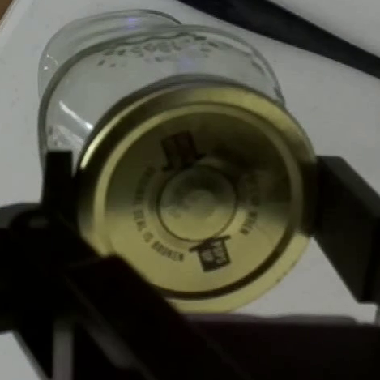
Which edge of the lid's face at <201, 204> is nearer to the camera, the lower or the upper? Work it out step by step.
Normal (right, down, forward): x=0.22, y=0.26, z=-0.94
Result: Upper.
